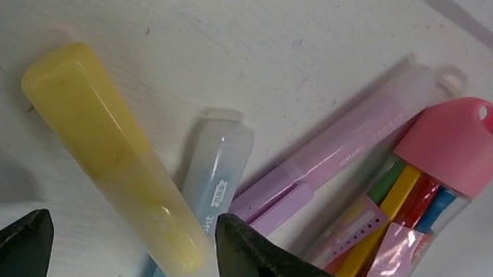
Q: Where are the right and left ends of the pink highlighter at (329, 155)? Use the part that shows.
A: (434, 72) and (240, 224)
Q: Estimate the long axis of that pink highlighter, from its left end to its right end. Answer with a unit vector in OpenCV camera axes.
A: [0.76, -0.63, 0.14]
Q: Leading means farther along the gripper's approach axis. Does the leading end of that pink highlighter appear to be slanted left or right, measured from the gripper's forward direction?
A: Right.
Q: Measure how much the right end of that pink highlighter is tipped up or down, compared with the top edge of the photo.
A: Up by 38 degrees.
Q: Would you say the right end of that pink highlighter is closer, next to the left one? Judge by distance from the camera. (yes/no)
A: No.
